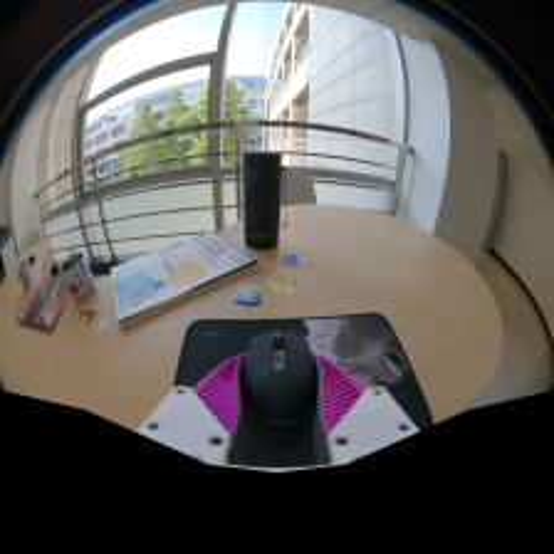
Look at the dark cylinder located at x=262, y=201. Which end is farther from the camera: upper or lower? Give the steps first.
Ends: upper x=262, y=154; lower x=262, y=248
Axis, lower to upper (right, down, forward): [0.02, -0.83, -0.56]
Result: Lower.

